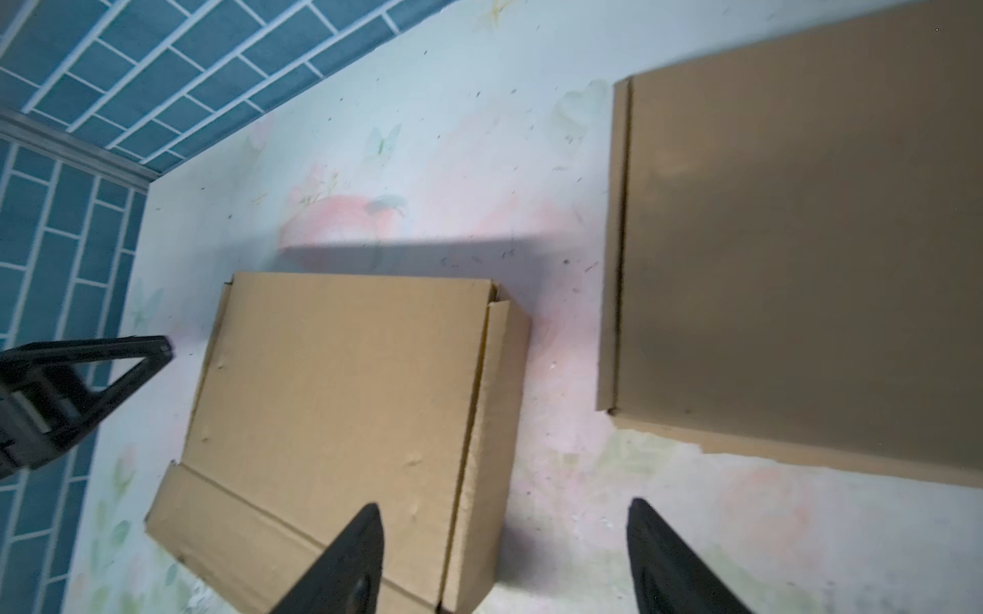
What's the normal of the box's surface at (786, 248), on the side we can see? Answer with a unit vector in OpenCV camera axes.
[-0.46, -0.21, -0.86]

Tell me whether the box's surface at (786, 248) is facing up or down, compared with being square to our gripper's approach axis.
up

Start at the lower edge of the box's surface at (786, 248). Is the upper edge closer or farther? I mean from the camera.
farther

